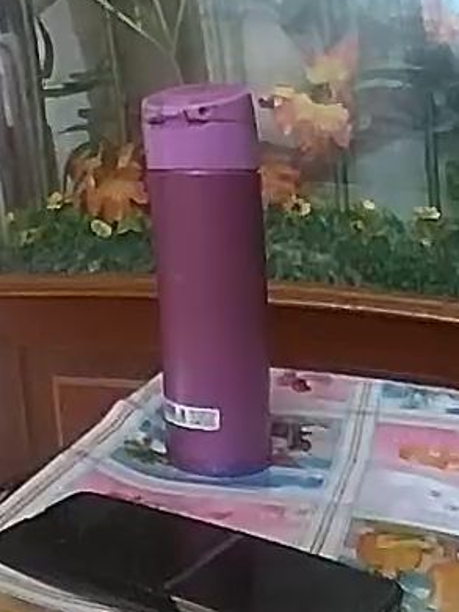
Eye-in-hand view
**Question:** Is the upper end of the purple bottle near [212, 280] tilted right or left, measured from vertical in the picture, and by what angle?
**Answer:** Left by 3 degrees.

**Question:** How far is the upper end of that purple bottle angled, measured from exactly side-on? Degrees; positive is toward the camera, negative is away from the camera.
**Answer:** 7

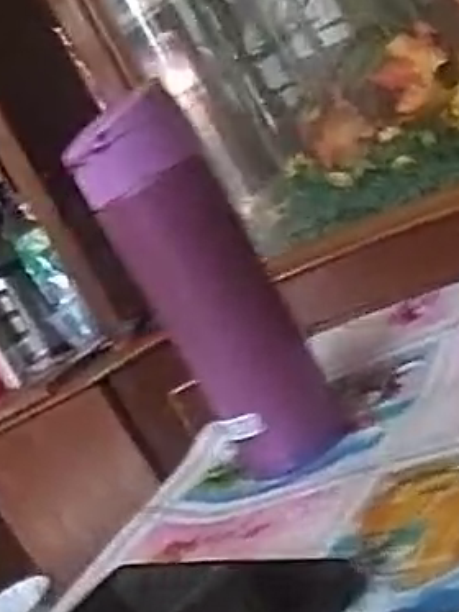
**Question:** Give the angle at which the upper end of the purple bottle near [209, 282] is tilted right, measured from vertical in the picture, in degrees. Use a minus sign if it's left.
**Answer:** -32

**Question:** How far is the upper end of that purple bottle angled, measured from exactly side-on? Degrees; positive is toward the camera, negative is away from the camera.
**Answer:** 5

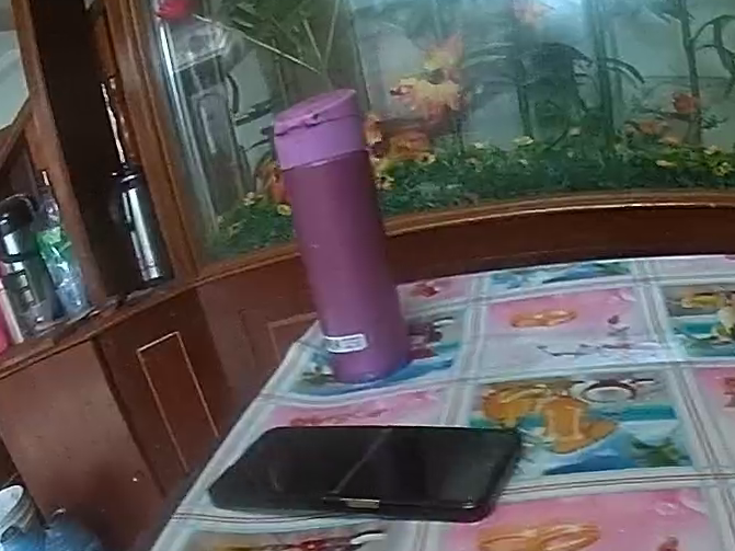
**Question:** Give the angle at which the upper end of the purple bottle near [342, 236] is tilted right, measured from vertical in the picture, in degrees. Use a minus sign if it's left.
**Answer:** -15

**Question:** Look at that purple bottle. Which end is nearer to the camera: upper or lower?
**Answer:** The upper end.

